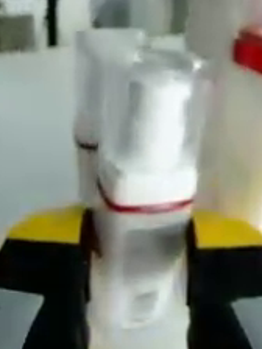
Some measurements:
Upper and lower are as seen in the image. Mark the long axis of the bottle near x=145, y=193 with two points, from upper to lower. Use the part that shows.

x=158, y=49 and x=131, y=333

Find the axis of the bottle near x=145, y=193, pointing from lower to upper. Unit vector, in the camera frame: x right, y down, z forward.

(0.06, -0.85, -0.53)

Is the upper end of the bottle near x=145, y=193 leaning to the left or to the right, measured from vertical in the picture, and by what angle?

5° to the right

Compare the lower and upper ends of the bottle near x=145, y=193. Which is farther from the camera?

The lower end

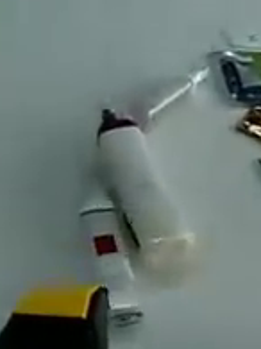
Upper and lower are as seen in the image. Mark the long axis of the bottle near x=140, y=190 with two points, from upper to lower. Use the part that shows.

x=105, y=109 and x=181, y=268

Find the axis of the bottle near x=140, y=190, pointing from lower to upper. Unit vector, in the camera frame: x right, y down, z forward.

(-0.34, -0.75, 0.57)

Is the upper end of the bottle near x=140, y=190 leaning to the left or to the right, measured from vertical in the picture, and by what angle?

25° to the left

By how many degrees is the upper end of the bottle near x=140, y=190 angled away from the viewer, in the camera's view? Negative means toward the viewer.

34

